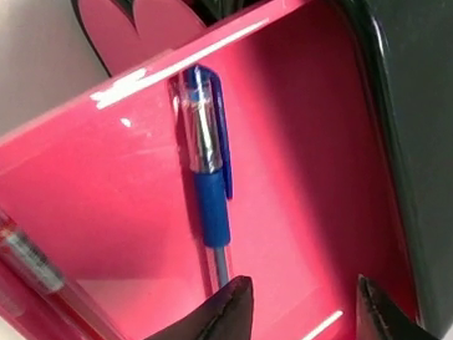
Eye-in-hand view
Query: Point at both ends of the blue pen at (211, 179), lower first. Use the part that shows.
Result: (223, 288) and (199, 65)
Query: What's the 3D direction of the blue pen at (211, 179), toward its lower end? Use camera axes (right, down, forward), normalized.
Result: x=0.07, y=0.92, z=0.38
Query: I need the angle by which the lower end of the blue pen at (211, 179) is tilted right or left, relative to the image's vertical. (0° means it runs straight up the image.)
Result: 6 degrees right
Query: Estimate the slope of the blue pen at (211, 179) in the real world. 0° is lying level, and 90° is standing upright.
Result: 5 degrees
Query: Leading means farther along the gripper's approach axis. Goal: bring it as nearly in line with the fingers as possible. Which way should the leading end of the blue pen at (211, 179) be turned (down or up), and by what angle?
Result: Turn it 70 degrees down
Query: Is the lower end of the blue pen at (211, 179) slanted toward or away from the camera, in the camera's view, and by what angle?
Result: 25 degrees away
